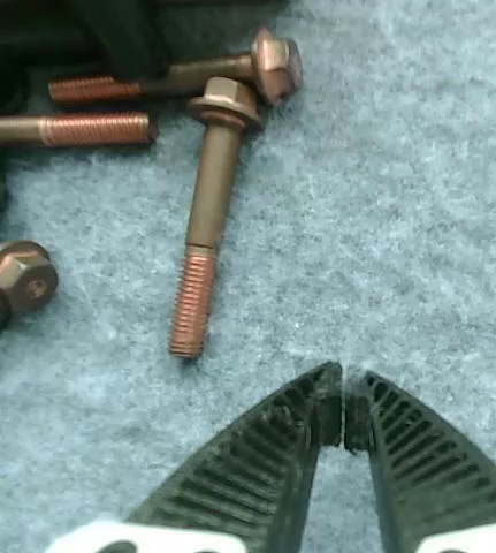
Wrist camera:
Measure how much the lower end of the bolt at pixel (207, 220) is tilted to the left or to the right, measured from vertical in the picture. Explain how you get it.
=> Ends: lower (182, 357); upper (232, 80)
Result: left by 10°
